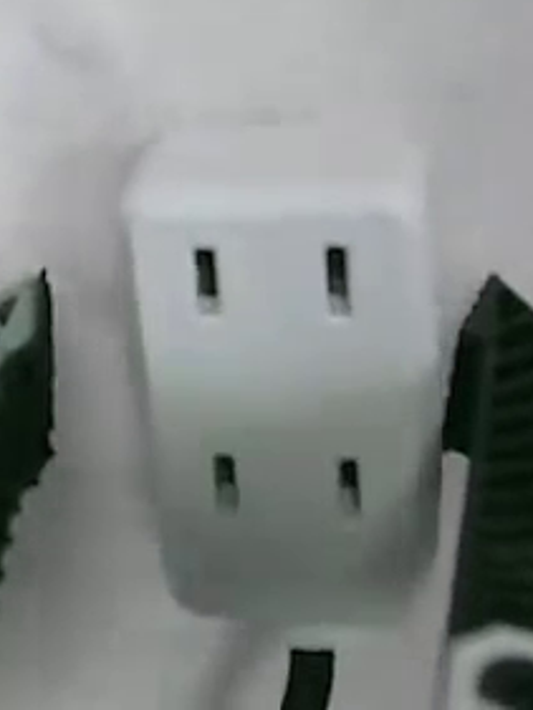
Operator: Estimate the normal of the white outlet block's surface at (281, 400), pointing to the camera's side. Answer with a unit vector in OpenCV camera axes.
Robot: x=0.00, y=0.51, z=-0.86
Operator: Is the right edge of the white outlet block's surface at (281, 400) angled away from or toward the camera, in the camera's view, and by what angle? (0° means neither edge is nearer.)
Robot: 0°
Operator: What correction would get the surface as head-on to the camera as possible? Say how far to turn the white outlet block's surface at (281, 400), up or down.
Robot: turn it 33° up
